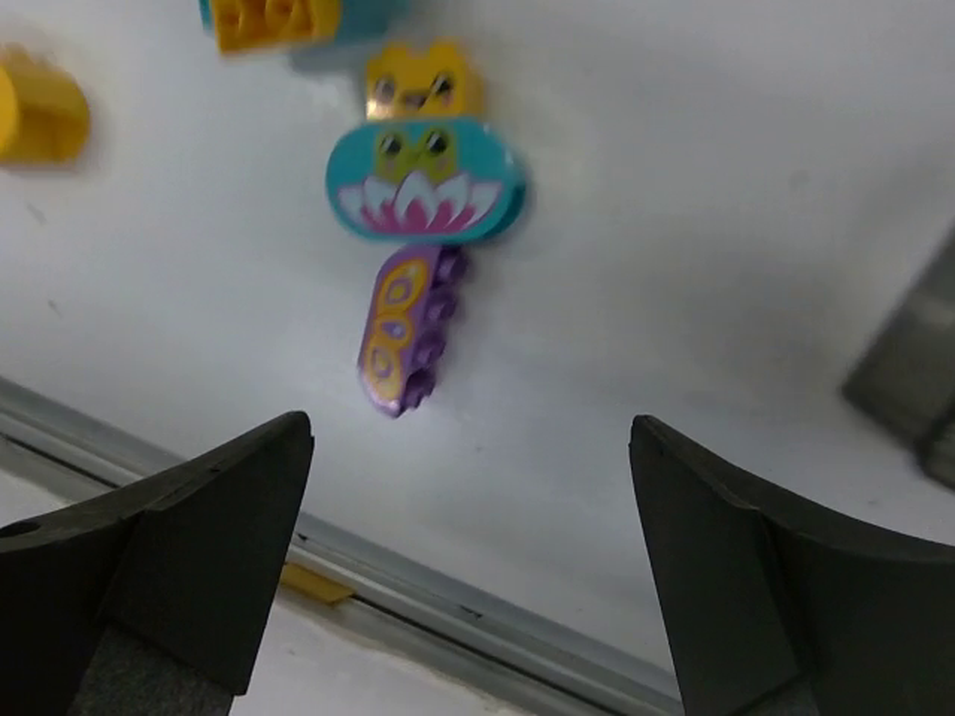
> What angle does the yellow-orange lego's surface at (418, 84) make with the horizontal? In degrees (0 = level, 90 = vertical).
0 degrees
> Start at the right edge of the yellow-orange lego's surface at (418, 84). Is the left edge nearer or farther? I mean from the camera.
farther
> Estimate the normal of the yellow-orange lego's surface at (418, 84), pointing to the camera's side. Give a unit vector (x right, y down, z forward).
[-0.22, 0.22, -0.95]
